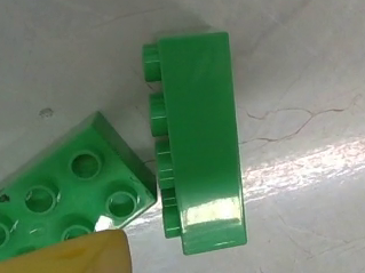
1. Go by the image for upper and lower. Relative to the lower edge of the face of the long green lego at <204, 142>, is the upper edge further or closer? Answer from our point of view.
closer
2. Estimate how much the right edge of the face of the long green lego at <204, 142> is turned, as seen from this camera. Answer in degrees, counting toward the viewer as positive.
-6
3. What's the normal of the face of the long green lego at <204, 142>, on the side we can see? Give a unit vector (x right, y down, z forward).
[0.05, 0.30, -0.95]
